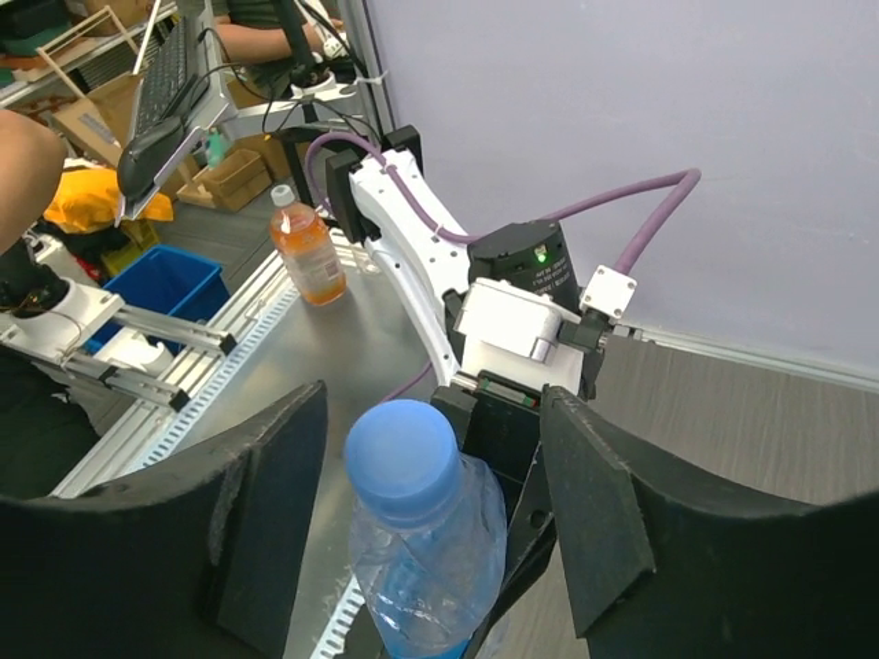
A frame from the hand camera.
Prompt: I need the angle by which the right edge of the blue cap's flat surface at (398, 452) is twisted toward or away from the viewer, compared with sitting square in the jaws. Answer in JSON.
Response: {"direction": "toward", "degrees": 1}

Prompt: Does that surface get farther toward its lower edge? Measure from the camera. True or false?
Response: false

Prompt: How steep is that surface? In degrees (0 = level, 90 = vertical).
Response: 9°

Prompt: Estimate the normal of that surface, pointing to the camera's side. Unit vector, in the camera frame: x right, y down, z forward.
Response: [-0.01, -0.61, -0.79]

